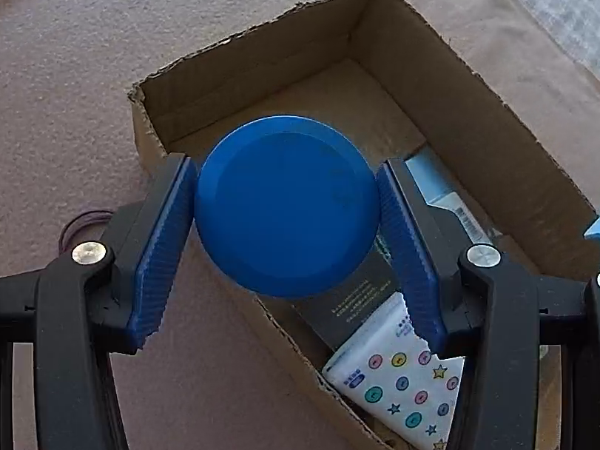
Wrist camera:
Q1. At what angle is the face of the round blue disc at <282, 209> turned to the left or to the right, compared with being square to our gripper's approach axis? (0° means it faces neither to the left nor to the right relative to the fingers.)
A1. To the right by 10°.

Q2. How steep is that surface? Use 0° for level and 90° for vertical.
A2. 17°.

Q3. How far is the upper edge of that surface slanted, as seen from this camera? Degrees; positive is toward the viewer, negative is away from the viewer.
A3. -3

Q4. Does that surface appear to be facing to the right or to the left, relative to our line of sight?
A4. To the right.

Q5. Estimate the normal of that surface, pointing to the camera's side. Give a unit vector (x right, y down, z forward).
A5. (0.18, -0.02, -0.98)

